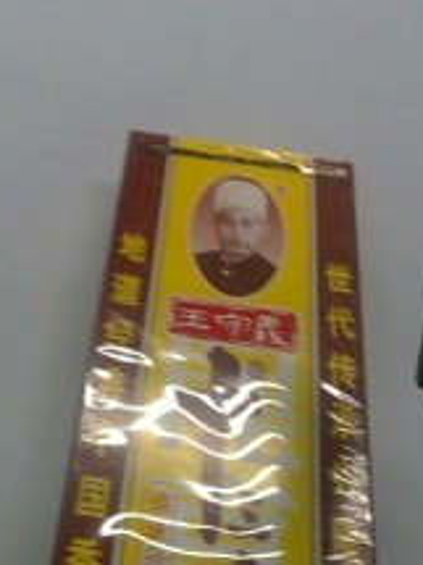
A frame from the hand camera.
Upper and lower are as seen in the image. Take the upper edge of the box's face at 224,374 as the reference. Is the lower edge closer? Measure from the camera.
yes
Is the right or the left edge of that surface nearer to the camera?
left
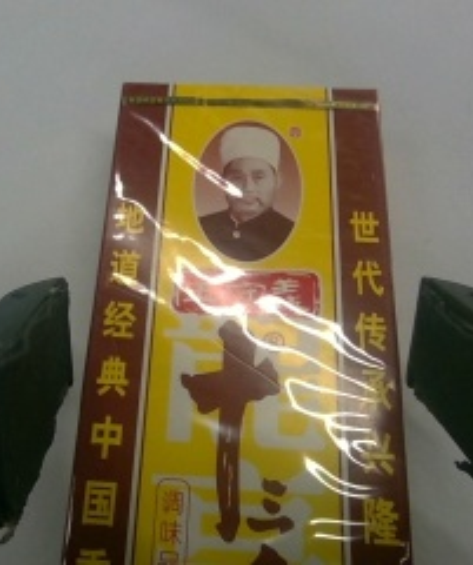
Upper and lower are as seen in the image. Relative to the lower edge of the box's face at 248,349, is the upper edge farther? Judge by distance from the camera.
yes
